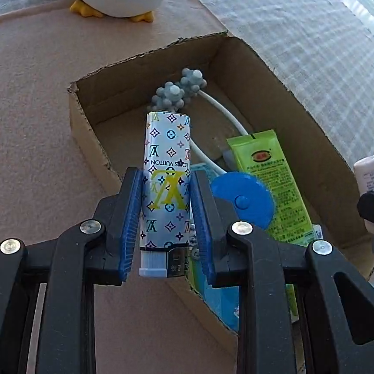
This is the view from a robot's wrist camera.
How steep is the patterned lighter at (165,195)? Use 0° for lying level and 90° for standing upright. 8 deg
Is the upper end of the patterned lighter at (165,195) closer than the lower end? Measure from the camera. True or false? False
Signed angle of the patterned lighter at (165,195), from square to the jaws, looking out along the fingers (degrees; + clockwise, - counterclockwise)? 3
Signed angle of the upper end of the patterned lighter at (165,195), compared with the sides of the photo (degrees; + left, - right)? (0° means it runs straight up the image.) -2
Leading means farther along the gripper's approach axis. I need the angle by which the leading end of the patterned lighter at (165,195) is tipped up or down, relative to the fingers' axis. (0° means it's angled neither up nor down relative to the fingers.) Up by 47 deg
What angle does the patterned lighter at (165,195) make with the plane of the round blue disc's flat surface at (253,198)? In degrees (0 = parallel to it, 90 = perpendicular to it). 15 deg
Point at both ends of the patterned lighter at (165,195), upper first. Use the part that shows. (168,112) and (162,277)
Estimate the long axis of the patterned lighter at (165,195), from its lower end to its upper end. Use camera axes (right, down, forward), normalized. x=0.01, y=-0.98, z=0.17
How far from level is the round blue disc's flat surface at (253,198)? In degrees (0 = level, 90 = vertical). 12 deg
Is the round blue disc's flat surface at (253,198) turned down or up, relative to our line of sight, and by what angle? Up by 25 deg
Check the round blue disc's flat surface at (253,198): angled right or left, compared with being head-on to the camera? Right
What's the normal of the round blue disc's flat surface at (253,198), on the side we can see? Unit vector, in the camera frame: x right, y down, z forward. x=0.18, y=-0.42, z=-0.89
